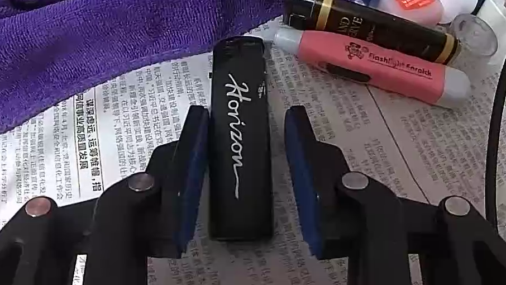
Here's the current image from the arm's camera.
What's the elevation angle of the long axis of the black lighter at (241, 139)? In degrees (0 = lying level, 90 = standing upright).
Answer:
9 deg.
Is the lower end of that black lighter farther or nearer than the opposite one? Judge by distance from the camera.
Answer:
Nearer.
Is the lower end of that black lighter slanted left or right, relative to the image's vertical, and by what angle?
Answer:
0 deg.
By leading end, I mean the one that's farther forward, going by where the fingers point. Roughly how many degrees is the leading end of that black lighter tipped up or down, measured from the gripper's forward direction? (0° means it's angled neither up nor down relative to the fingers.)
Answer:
41 deg up.
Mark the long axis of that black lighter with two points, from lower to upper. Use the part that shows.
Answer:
(241, 241) and (242, 36)
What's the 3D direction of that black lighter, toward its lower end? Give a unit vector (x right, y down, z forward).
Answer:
[0.01, 0.97, -0.25]
